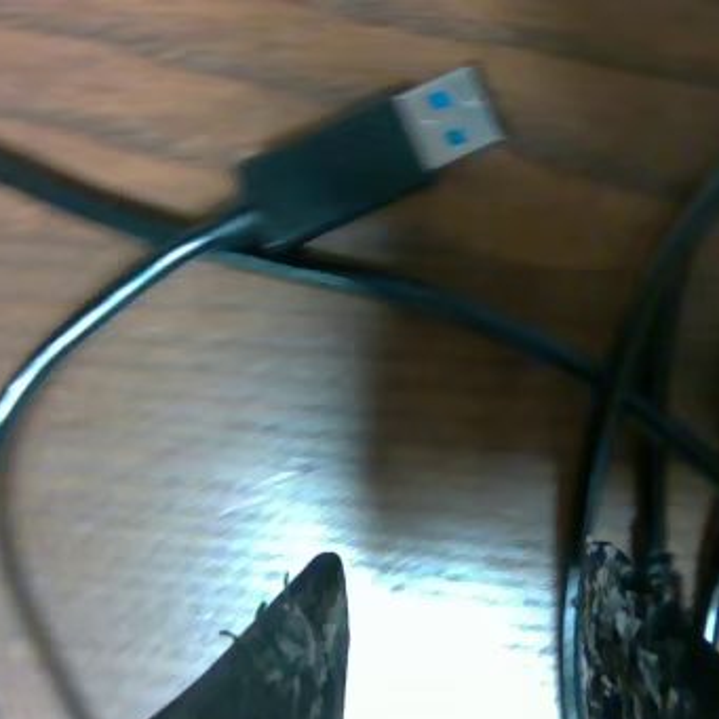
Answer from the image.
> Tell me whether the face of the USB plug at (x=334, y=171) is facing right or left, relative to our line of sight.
Left.
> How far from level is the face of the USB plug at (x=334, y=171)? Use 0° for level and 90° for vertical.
3°.
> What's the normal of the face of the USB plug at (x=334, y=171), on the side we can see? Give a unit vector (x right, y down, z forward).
x=-0.14, y=0.12, z=-0.98
